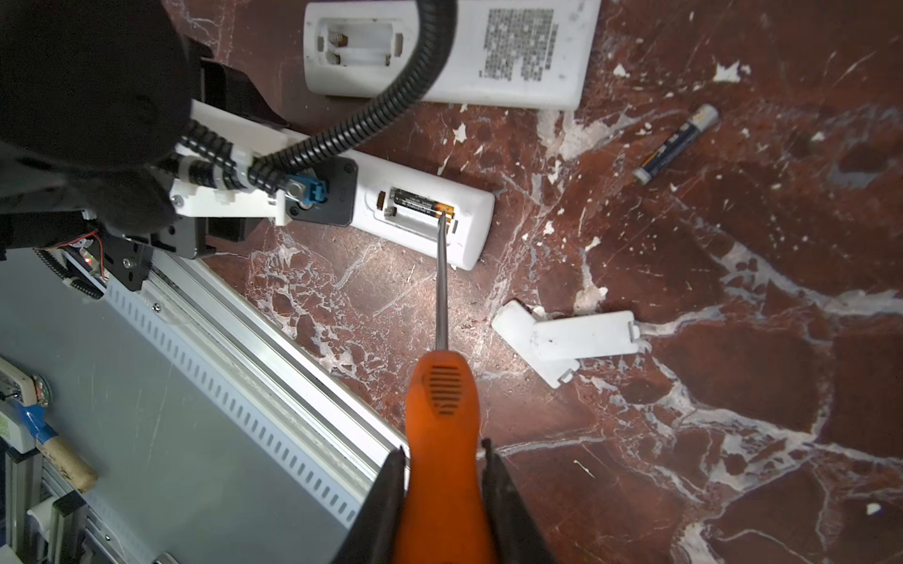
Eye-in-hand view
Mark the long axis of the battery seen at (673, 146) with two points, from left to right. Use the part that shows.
(638, 180) and (714, 108)
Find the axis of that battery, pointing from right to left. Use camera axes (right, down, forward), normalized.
(-0.66, 0.67, 0.34)
